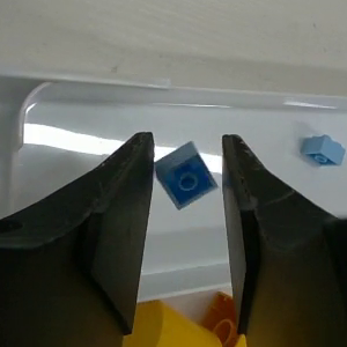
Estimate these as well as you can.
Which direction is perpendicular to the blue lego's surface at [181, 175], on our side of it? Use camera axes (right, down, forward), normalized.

x=-0.13, y=0.07, z=-0.99

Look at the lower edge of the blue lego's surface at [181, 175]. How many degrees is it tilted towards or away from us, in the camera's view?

Away from us by 4°.

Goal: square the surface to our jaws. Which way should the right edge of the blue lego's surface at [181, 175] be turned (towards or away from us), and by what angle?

Turn it away from us by 2°.

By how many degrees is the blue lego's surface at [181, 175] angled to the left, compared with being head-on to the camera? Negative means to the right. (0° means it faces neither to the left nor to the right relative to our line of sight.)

6

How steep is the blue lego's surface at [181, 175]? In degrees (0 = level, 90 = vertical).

30°.

